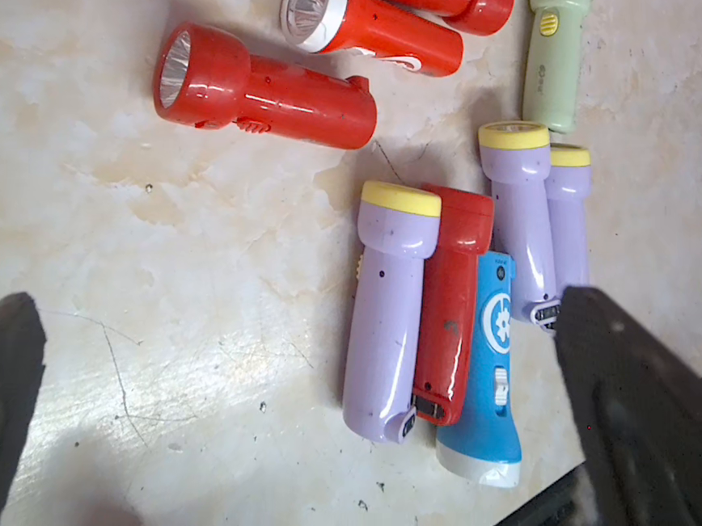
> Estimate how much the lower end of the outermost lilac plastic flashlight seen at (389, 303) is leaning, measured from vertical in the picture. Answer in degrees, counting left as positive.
7
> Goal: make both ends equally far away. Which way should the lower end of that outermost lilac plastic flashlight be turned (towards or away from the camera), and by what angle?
turn it towards the camera by 15°
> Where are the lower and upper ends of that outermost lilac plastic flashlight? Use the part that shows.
(371, 440) and (404, 186)
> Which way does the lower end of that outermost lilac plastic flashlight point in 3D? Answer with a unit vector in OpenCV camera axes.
(-0.18, 0.96, 0.21)
